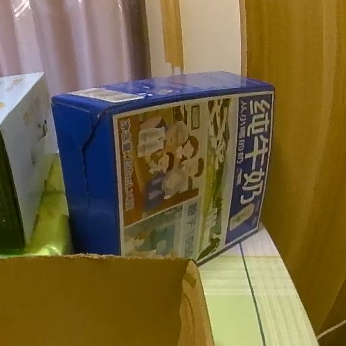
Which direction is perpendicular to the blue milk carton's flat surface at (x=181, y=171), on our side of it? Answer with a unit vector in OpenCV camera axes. (0.72, 0.30, -0.63)
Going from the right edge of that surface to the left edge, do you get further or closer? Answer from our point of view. Closer
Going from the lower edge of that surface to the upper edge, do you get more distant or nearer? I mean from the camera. Nearer
